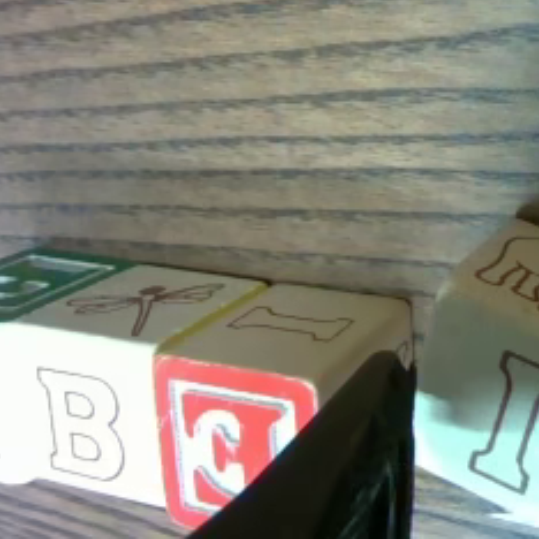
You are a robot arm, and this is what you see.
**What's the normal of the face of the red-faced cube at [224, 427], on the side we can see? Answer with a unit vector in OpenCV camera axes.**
[-0.59, 0.29, -0.75]

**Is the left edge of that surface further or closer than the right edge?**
Further.

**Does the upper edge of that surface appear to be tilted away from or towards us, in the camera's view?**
Towards.

